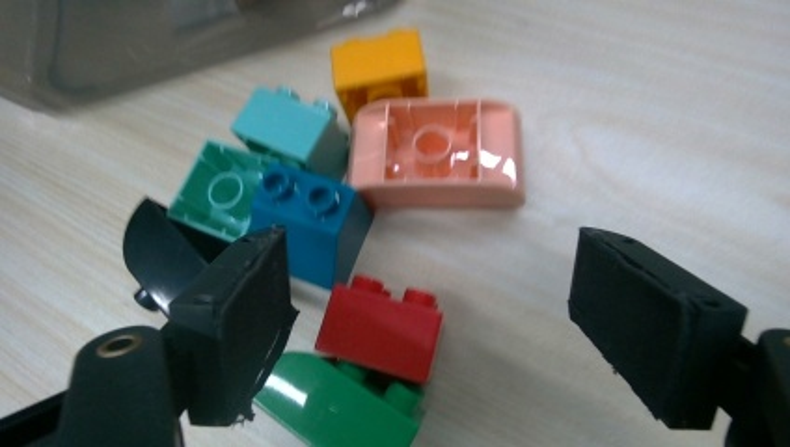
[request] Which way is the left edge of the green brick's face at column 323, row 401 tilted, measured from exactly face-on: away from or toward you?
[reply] away from me
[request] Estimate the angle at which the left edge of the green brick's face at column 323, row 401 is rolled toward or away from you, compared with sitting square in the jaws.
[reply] 8 deg away from me
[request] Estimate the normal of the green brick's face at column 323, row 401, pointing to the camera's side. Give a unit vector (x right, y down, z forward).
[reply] (-0.13, -0.32, -0.94)
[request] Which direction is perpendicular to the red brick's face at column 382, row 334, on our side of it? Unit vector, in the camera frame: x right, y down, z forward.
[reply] (-0.13, -0.30, -0.94)
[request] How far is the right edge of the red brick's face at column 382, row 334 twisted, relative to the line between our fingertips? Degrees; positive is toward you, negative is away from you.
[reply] 8
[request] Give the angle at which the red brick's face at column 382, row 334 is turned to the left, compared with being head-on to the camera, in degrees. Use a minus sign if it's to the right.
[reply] 9
